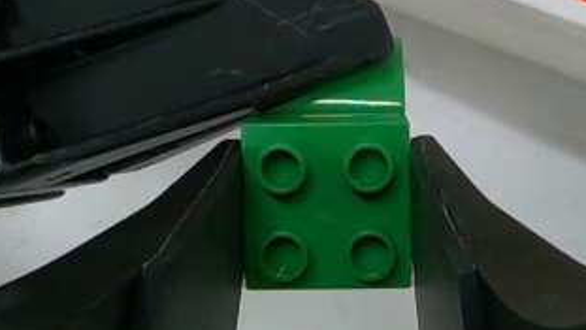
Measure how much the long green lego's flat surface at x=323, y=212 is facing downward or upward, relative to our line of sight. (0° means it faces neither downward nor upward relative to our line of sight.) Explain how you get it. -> Normal (right, down, forward): [-0.08, 0.14, -0.99]
Result: Down by 11°.
